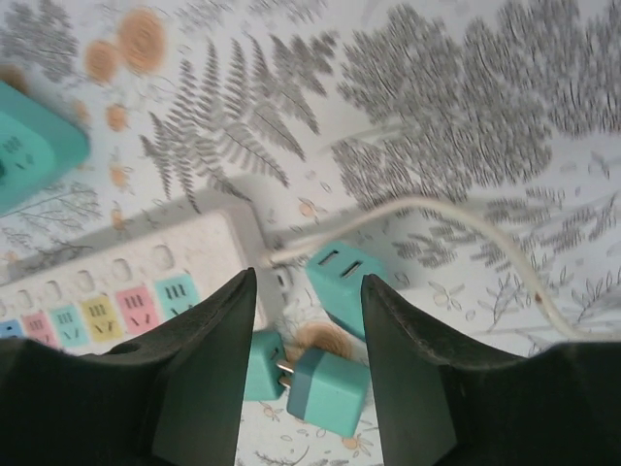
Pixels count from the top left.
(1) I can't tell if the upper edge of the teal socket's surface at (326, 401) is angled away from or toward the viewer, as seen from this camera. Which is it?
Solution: Toward the viewer
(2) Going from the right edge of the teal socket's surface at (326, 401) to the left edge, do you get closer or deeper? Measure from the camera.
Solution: Deeper
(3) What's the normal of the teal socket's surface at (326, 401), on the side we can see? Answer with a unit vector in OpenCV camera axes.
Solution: x=-0.39, y=0.23, z=-0.89
